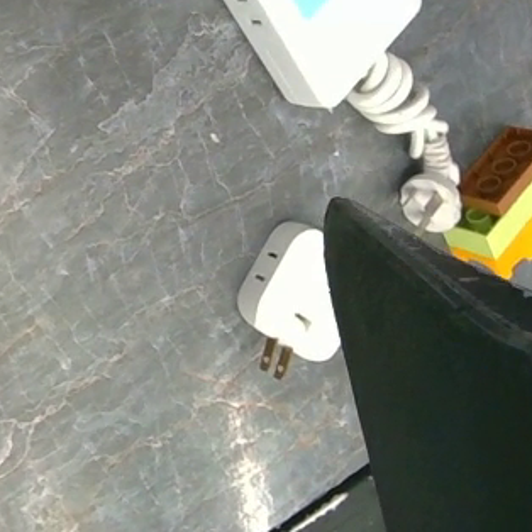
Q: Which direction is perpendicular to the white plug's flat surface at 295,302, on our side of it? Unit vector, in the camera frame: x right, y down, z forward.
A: [0.58, 0.35, -0.73]
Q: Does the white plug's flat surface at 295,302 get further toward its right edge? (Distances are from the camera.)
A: yes
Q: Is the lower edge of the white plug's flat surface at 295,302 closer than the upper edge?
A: no
